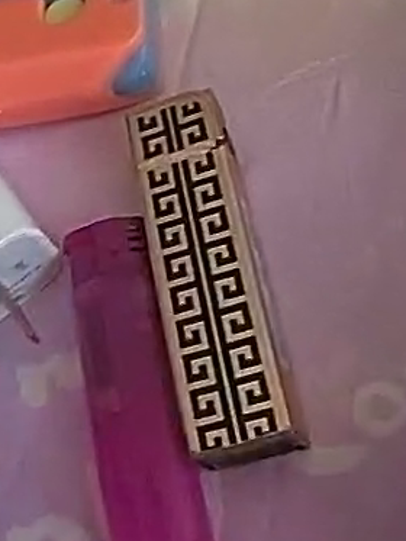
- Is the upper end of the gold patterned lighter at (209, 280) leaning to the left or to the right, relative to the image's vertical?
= Left
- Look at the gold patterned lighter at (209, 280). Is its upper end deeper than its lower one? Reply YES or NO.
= YES
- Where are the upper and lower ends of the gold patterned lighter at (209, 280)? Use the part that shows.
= (172, 95) and (248, 464)
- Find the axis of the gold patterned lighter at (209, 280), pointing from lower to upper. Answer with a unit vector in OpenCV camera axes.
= x=-0.18, y=-0.89, z=0.42
